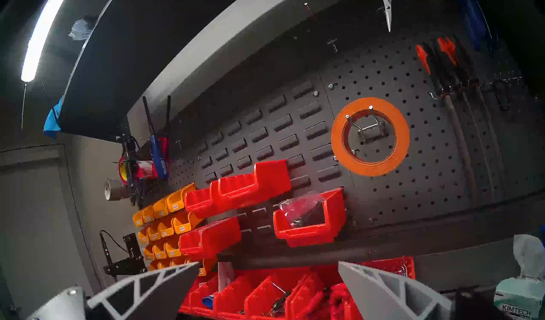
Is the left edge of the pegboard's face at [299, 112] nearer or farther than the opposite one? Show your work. Normal (right, down, forward): [-0.50, -0.01, -0.86]
Result: farther
